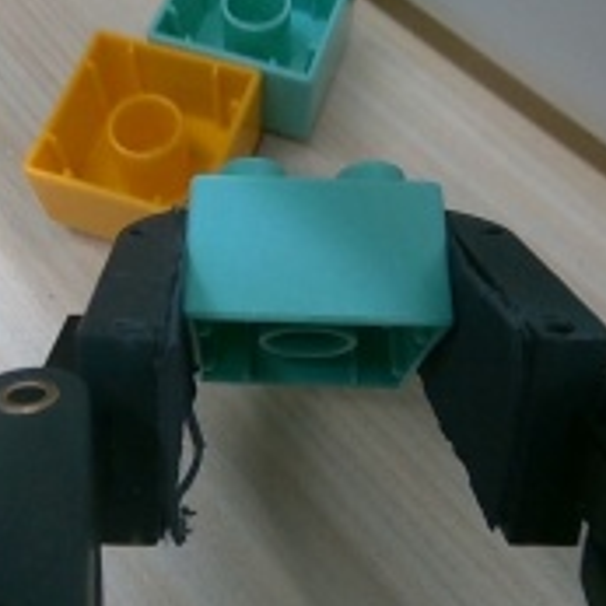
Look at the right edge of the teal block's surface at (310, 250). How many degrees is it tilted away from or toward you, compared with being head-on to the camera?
away by 6°

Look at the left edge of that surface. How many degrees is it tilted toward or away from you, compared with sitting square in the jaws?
0°

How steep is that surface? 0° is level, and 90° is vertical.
3°

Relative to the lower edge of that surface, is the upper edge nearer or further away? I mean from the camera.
further away

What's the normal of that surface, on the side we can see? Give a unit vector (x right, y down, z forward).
[0.09, -0.36, -0.93]

